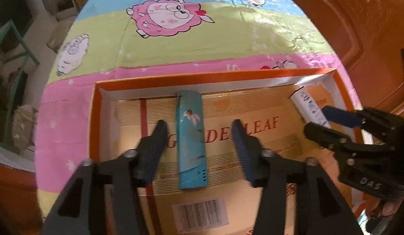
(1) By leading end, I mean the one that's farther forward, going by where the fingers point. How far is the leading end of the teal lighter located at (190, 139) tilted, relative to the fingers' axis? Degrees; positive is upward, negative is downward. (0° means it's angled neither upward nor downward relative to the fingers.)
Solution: 39
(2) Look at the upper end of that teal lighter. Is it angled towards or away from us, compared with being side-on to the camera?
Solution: away
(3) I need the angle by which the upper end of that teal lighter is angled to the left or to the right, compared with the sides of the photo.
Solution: left by 2°
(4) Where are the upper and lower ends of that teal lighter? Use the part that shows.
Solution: (188, 90) and (192, 188)
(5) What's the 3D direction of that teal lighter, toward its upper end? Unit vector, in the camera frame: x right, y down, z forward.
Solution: (-0.06, -0.92, 0.39)
